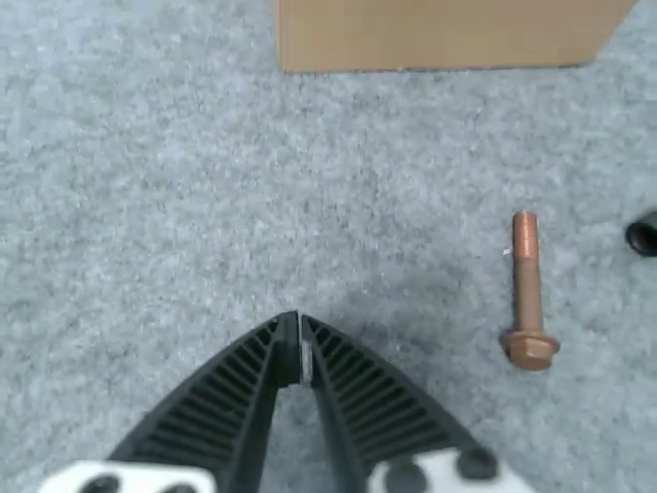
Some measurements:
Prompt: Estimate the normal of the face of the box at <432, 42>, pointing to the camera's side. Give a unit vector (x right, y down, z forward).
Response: [0.12, 0.88, -0.46]

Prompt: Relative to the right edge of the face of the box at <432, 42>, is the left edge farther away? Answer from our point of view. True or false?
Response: false

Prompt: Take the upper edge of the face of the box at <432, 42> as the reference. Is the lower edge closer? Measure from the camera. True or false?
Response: false

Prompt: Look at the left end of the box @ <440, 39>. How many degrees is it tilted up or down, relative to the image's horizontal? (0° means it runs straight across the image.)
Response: down by 1°

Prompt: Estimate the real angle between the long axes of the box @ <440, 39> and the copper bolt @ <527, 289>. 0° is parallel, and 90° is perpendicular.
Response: 71°

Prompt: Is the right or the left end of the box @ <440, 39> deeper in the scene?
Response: right

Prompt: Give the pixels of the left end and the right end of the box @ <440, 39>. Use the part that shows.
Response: <276, 42> and <629, 39>

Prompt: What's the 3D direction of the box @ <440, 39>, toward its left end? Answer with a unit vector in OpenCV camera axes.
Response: [-0.99, 0.07, -0.12]

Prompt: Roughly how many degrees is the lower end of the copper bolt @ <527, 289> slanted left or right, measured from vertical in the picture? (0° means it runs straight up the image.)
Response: right by 3°

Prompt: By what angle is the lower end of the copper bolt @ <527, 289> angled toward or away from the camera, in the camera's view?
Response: toward by 34°

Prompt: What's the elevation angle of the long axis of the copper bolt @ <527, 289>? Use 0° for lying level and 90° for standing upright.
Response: 6°

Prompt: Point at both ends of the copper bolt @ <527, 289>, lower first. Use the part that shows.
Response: <532, 369> and <523, 212>

